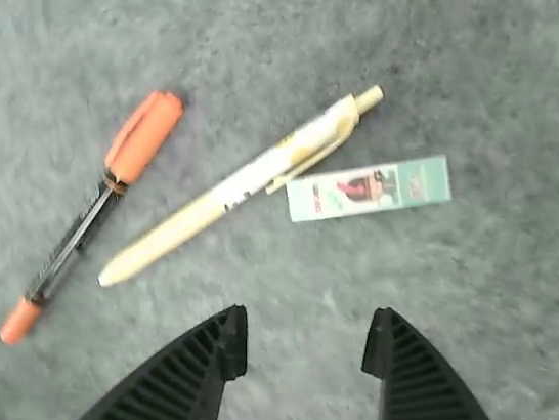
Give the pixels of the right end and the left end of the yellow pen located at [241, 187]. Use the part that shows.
[384, 94] and [97, 280]
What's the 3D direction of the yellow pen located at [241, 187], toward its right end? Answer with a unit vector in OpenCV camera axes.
x=0.84, y=-0.52, z=-0.18
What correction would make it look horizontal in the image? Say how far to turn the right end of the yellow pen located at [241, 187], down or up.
turn it 33° down
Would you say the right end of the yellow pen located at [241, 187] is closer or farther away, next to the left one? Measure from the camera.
closer
